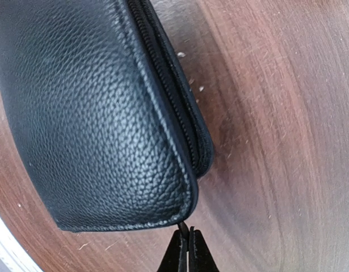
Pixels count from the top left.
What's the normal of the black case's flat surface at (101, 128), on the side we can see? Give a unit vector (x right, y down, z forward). (-0.22, 0.21, -0.95)
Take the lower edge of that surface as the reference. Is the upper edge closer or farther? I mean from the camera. Closer
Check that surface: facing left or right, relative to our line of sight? Left
